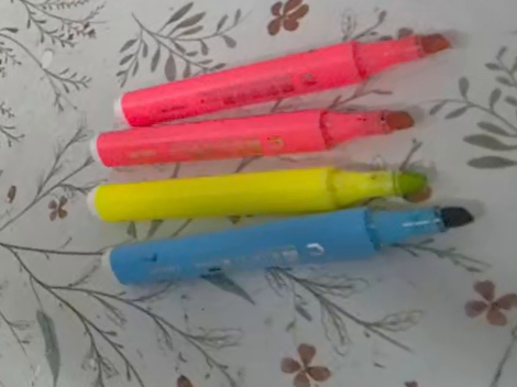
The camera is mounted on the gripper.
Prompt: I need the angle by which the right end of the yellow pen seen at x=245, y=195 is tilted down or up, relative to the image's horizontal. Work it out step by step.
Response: Ends: right x=428, y=183; left x=91, y=205
Result: 4 degrees up.

